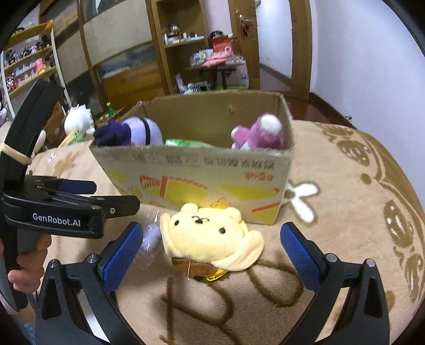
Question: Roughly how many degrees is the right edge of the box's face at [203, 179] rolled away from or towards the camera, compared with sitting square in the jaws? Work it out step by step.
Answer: Normal (right, down, forward): [-0.26, 0.71, -0.66]
Line between the fingertips: [1.00, 0.00, 0.00]
Result: Towards the camera by 15°.

